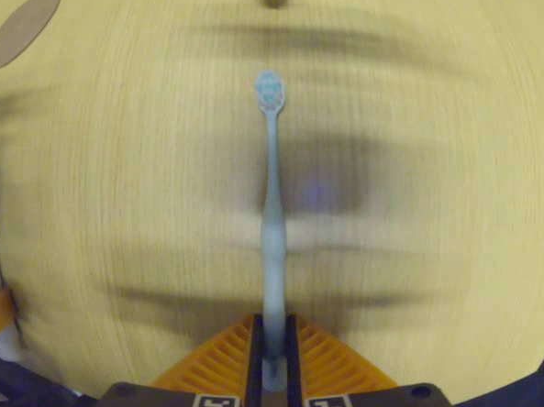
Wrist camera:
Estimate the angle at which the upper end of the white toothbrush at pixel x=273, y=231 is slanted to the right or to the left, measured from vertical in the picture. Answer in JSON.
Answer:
{"direction": "left", "degrees": 1}
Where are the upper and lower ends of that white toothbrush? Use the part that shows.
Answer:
x=271, y=70 and x=275, y=391
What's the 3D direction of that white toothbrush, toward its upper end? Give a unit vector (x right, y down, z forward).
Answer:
x=-0.01, y=-1.00, z=0.01
